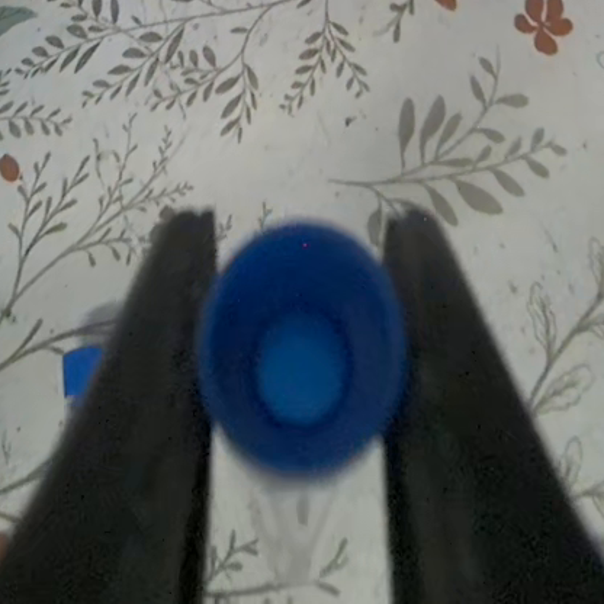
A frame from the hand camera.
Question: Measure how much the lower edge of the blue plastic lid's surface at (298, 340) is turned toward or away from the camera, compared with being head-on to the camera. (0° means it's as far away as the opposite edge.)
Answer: 1 deg toward

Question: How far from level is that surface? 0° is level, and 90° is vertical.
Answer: 15 deg

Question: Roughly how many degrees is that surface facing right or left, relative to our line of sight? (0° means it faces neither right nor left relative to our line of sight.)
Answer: 2 deg left

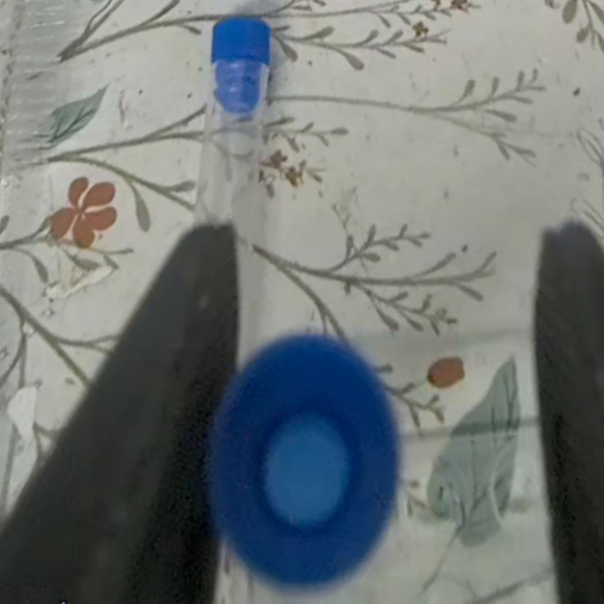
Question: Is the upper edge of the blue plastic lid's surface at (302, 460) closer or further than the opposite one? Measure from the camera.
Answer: closer

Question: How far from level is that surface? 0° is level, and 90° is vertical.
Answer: 17 deg

